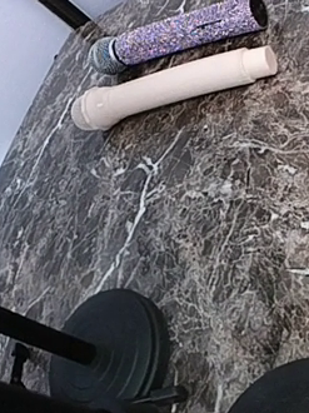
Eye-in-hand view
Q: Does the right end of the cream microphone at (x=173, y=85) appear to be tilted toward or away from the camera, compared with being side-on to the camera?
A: Toward
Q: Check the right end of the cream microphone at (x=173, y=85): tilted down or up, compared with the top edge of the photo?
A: Up
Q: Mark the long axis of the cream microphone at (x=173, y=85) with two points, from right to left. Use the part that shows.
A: (x=276, y=60) and (x=73, y=118)
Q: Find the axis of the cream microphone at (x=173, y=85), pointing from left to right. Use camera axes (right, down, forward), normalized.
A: (0.78, -0.08, -0.62)
